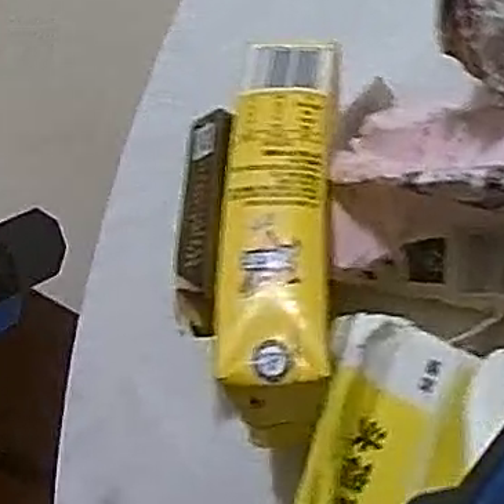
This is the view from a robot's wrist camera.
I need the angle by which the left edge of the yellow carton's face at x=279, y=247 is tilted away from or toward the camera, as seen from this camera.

Away from the camera by 3°

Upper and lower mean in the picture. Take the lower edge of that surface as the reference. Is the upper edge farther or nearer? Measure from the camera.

Farther

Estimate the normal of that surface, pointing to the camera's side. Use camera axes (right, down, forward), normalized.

(-0.07, -0.51, -0.86)

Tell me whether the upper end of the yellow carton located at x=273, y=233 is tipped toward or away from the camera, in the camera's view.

Away from the camera

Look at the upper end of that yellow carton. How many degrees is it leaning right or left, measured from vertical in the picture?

Right by 3°

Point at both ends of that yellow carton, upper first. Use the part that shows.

x=295, y=38 and x=274, y=428

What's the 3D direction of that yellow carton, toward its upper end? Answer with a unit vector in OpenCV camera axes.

(0.07, -0.86, 0.51)

